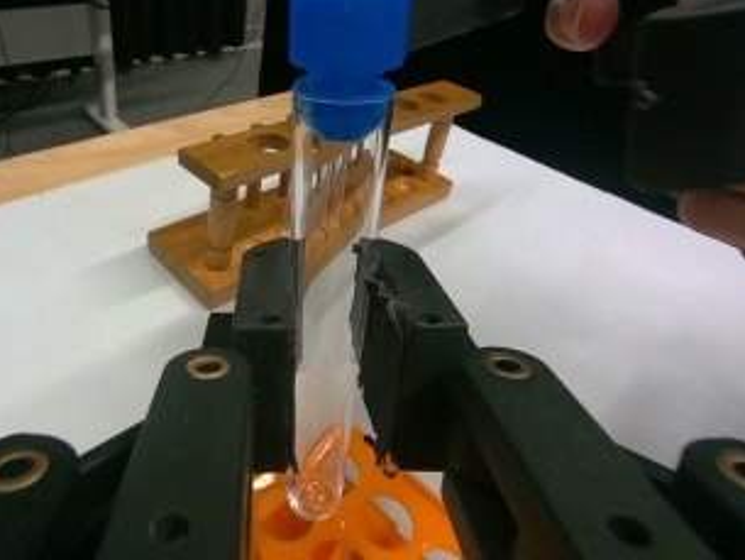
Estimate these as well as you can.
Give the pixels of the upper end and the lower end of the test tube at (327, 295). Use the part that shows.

(334, 80) and (319, 519)

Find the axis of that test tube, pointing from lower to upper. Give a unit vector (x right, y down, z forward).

x=0.07, y=-0.82, z=-0.57

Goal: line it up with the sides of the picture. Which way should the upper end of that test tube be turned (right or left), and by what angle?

turn it left by 2°

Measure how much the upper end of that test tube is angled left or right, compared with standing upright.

left by 9°

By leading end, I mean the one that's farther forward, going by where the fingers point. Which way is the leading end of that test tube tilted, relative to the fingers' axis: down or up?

down

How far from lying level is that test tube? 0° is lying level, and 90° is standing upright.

81°

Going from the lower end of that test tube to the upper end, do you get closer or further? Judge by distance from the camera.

closer

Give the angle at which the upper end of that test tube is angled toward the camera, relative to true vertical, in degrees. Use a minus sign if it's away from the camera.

-3

